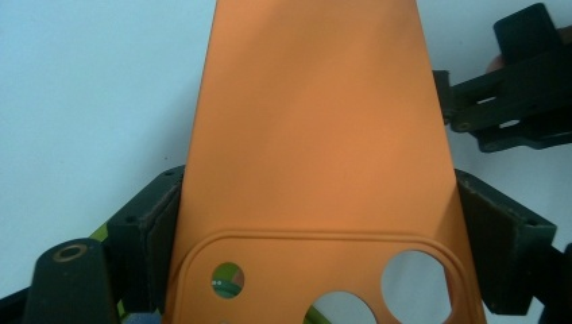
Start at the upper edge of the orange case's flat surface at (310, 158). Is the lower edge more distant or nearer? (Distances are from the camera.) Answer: nearer
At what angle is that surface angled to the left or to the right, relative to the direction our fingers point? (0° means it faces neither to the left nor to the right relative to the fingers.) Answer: to the right by 1°
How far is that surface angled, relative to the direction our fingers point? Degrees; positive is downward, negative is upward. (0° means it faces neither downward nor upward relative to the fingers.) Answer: -39
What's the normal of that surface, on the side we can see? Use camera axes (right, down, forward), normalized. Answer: (0.01, -0.36, -0.93)
